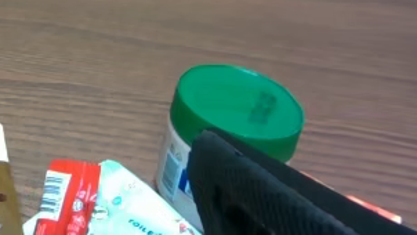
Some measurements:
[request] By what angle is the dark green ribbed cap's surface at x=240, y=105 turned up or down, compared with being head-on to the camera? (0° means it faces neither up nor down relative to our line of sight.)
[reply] Up by 50 degrees.
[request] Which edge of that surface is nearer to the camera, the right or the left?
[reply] Left.
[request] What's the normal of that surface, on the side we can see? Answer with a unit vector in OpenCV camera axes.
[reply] (0.23, -0.73, -0.65)
